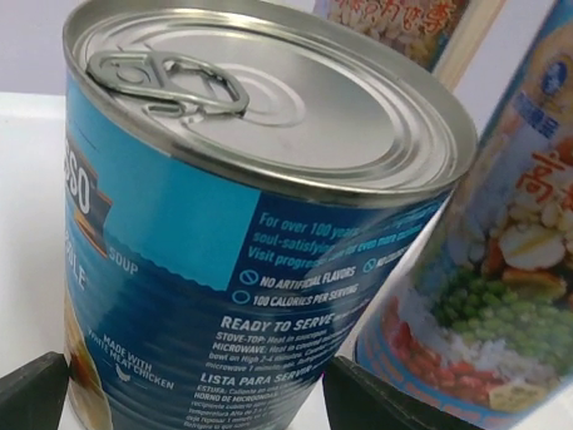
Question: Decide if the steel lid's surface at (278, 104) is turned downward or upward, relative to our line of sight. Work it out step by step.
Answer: Normal (right, down, forward): x=0.33, y=-0.77, z=-0.55
Result: Up

